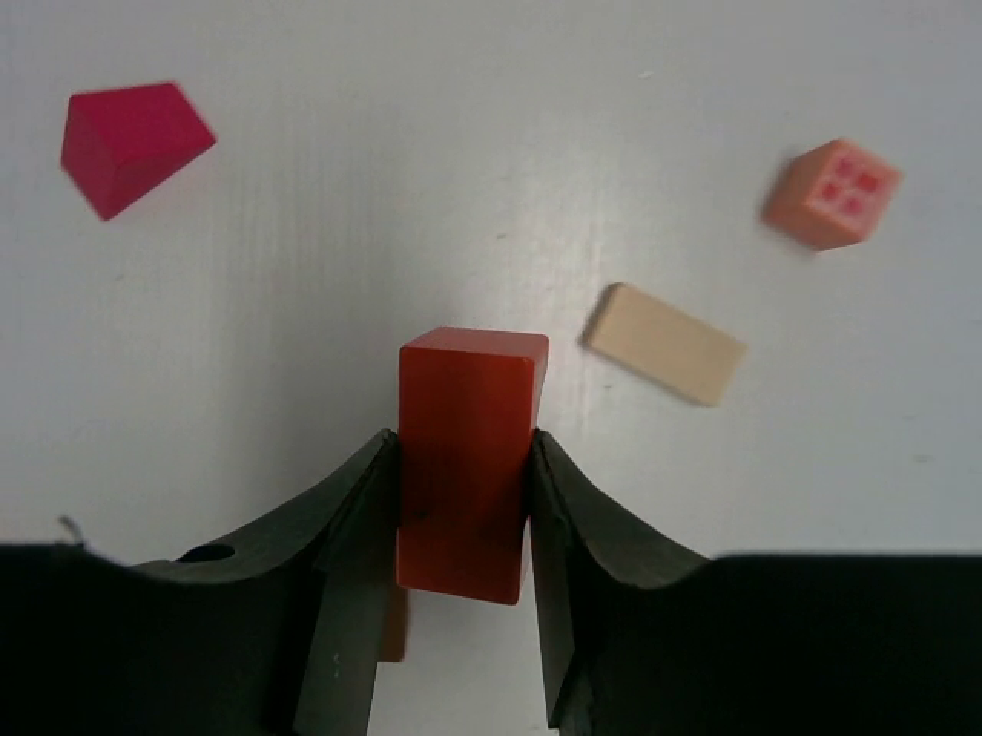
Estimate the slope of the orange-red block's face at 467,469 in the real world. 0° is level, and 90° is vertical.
14°

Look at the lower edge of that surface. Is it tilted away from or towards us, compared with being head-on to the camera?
away

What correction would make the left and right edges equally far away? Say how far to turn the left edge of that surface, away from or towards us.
turn it towards us by 13°

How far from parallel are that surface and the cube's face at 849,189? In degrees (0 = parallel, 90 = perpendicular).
13°

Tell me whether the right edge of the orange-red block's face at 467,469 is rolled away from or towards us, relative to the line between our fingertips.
towards

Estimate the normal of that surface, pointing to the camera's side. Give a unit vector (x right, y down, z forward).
[-0.17, 0.21, -0.96]

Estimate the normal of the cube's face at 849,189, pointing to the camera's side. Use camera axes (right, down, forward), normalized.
[0.01, 0.07, -1.00]

